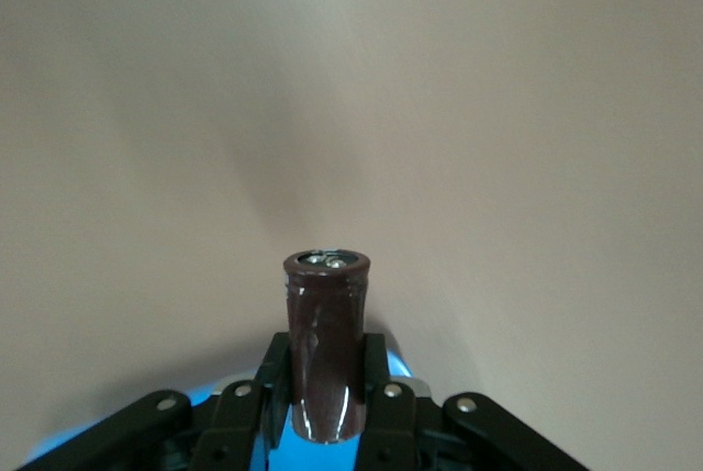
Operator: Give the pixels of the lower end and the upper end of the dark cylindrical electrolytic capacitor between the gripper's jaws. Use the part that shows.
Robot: (x=331, y=442) and (x=322, y=249)
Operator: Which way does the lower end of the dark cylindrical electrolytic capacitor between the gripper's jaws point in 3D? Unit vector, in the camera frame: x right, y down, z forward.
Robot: (0.03, 0.97, 0.23)
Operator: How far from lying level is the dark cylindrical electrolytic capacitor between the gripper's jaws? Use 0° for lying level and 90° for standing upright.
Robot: 5 deg
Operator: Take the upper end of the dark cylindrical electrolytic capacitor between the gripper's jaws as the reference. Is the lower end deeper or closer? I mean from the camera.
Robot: deeper
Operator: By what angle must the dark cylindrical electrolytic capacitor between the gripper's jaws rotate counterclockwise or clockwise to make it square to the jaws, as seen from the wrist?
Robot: turn it 1 deg clockwise
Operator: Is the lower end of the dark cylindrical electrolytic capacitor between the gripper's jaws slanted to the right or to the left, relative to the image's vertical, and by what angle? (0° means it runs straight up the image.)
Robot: 3 deg to the right
